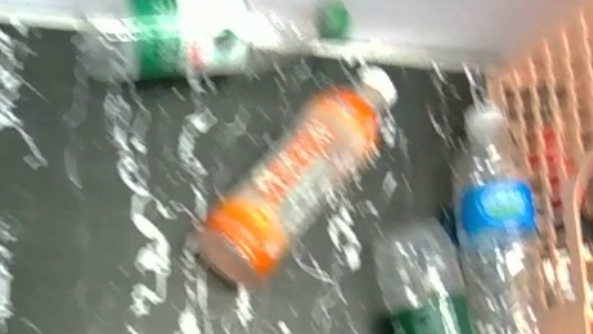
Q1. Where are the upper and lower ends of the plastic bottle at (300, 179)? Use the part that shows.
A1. (390, 78) and (217, 272)

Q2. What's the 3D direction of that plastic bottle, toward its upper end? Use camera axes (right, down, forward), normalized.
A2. x=0.58, y=-0.62, z=0.53

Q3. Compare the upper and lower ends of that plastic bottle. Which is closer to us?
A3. lower

